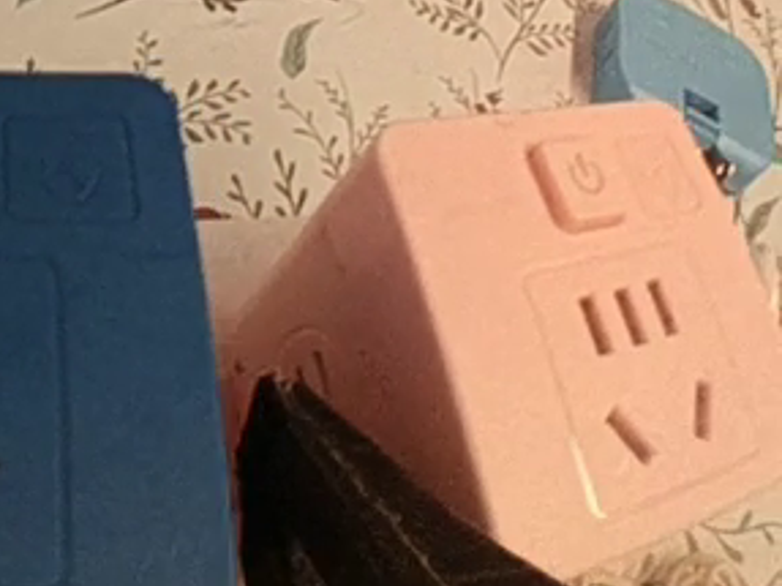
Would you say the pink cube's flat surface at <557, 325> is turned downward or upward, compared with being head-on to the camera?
up
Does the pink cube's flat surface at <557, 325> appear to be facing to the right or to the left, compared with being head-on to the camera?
right
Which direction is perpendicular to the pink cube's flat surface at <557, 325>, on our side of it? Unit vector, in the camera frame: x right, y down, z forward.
(0.44, -0.44, -0.79)
